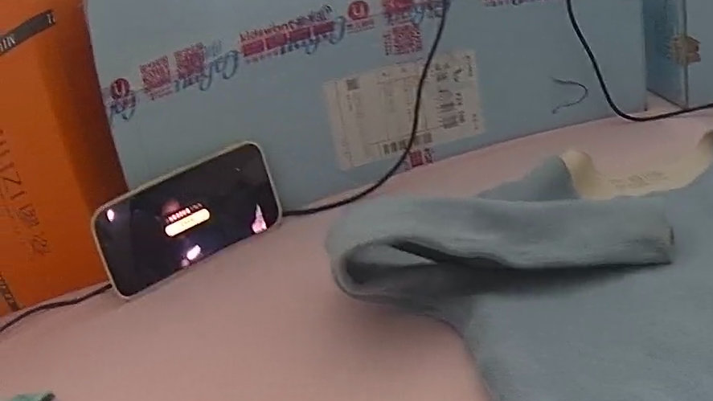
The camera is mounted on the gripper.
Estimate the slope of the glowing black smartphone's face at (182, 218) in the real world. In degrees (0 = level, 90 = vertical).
81°
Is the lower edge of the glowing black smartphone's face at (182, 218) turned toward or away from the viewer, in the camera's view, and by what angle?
4° away
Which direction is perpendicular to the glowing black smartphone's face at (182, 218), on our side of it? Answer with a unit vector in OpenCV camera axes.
[0.32, 0.05, -0.95]
